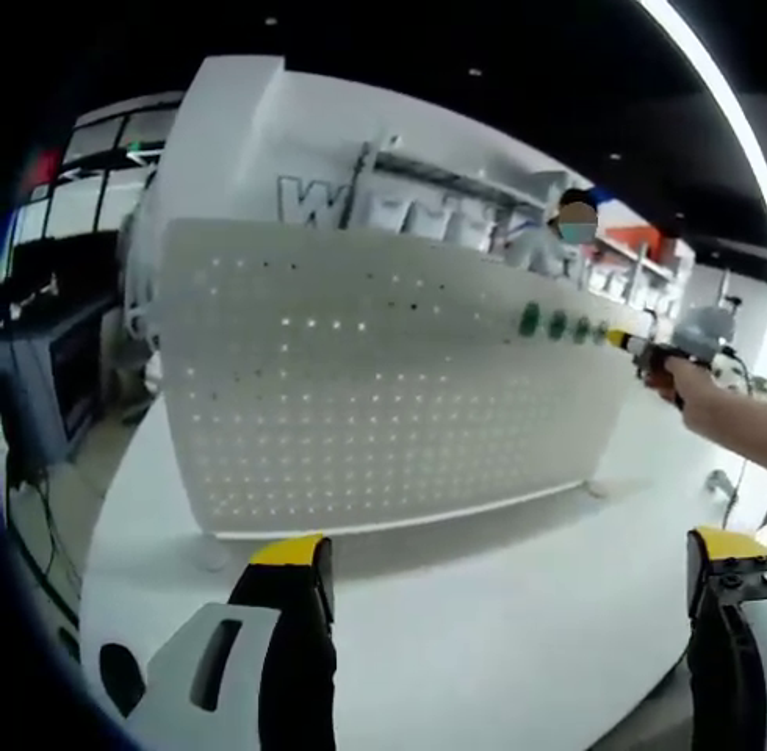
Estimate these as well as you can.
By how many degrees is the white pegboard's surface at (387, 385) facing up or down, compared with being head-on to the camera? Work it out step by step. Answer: Normal (right, down, forward): x=0.25, y=0.37, z=-0.90
Result: 24 degrees down
